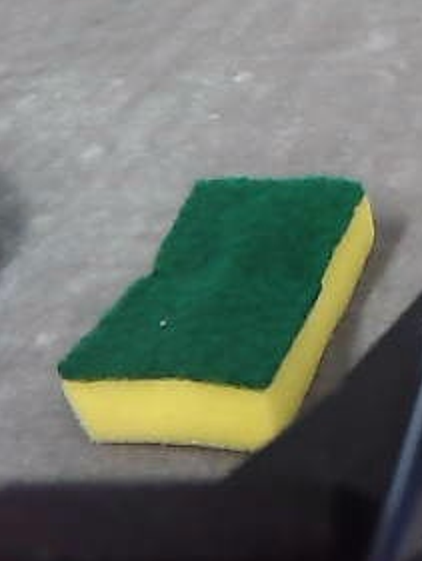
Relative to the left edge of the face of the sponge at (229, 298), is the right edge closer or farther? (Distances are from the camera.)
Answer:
Closer
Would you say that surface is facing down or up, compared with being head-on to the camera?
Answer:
Up
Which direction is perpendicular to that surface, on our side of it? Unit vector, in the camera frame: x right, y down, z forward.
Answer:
(-0.30, -0.74, -0.60)
